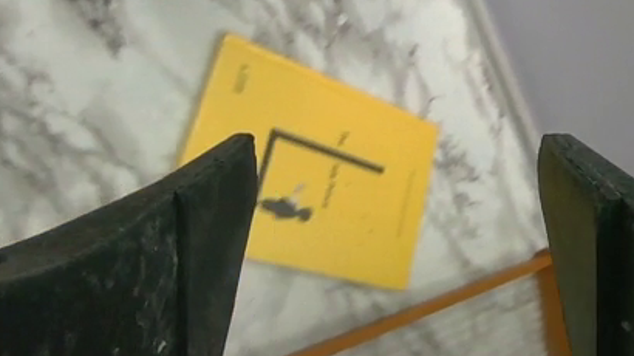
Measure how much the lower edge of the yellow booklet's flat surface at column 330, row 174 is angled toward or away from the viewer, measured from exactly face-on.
0°

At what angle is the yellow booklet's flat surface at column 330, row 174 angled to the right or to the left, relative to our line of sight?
32° to the right

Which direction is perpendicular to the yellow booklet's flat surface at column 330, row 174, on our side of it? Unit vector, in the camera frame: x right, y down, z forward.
(0.51, 0.00, -0.86)

